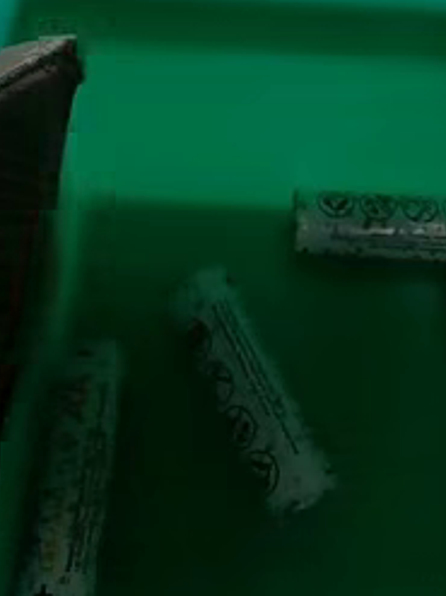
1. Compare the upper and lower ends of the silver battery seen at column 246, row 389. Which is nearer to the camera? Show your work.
Ends: lower column 307, row 508; upper column 189, row 278
Axis, upper to lower (right, down, forward): (0.45, 0.82, -0.35)
Result: lower
